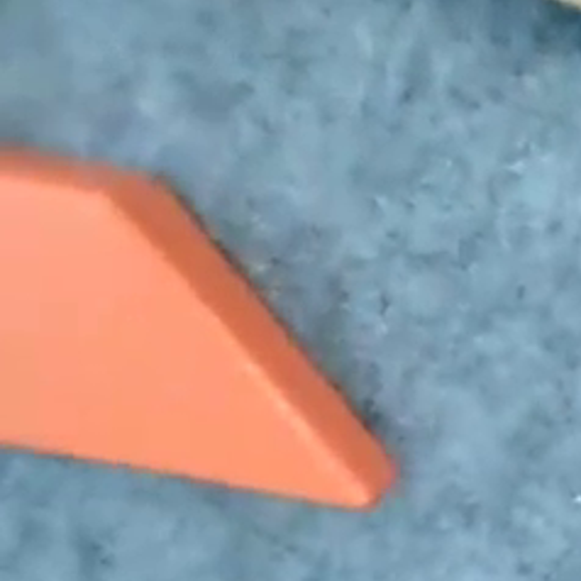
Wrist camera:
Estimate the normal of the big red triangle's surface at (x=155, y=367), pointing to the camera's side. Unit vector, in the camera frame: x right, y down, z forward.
[-0.40, 0.30, -0.87]

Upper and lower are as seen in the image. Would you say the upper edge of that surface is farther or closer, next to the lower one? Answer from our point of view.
Closer

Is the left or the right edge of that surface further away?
Left

